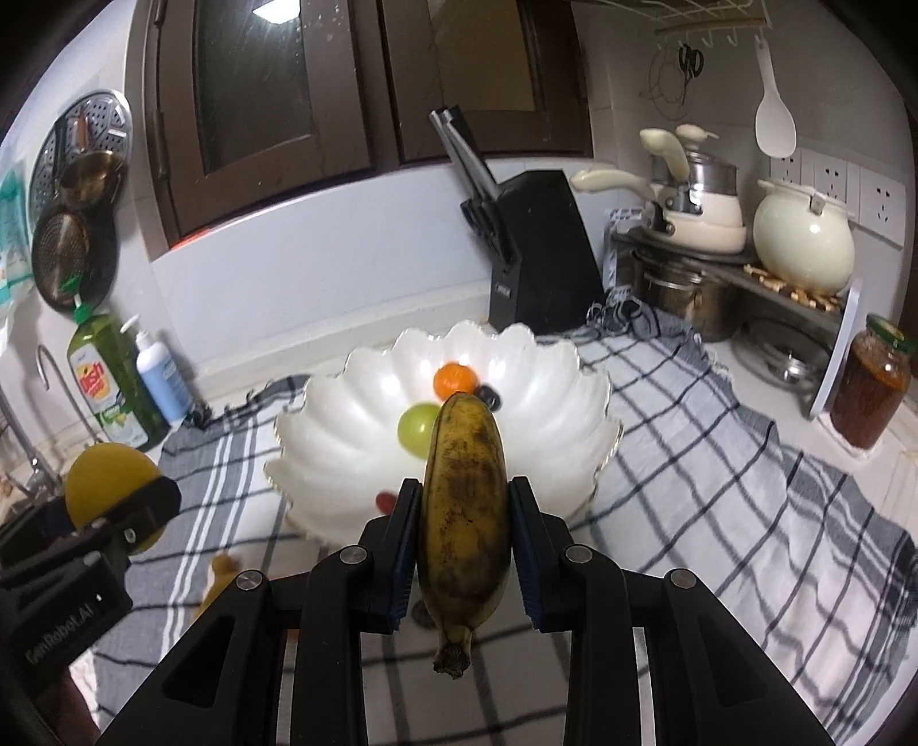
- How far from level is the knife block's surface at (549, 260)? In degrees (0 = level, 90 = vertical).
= 90°
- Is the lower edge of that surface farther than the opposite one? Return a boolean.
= True
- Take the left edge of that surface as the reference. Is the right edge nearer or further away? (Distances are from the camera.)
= Further away
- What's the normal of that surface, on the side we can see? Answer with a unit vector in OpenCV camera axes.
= (0.30, 0.47, -0.83)
